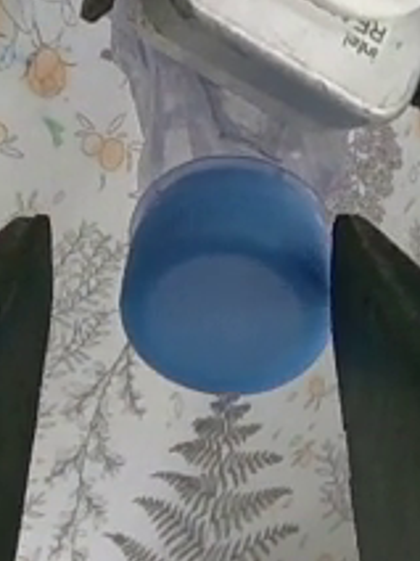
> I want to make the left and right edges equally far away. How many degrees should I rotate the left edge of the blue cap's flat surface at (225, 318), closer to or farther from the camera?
turn it 1° farther from the camera
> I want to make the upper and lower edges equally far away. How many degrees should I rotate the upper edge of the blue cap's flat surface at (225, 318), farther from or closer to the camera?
turn it 37° farther from the camera
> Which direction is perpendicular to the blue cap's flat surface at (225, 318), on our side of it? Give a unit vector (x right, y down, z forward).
[0.01, 0.57, -0.82]
